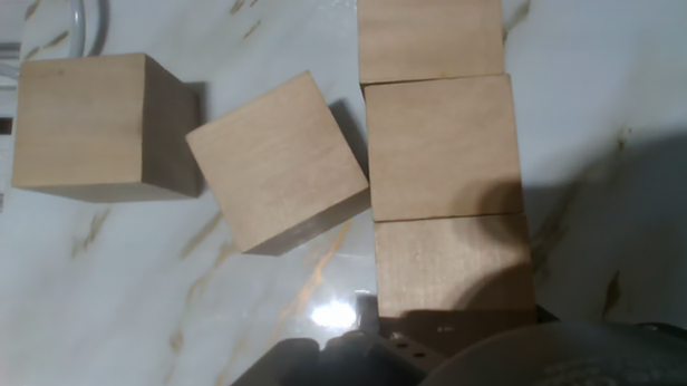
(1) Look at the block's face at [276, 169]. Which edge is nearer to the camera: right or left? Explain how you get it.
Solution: Normal (right, down, forward): (-0.13, -0.15, -0.98)
Result: Right
